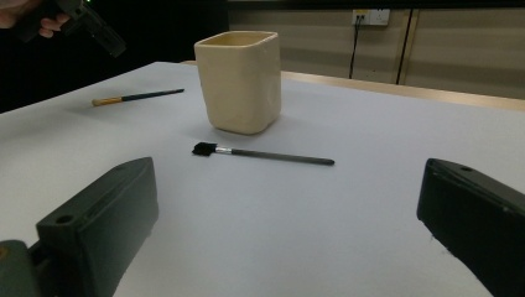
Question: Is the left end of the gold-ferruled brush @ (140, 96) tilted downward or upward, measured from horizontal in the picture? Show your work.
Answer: Ends: left (92, 103); right (183, 90)
Result: Downward.

